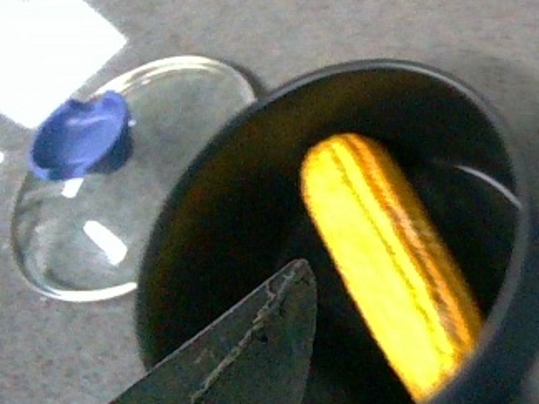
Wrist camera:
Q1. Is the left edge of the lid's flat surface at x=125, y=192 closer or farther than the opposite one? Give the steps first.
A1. Normal (right, down, forward): [-0.48, -0.46, -0.75]
Result: farther

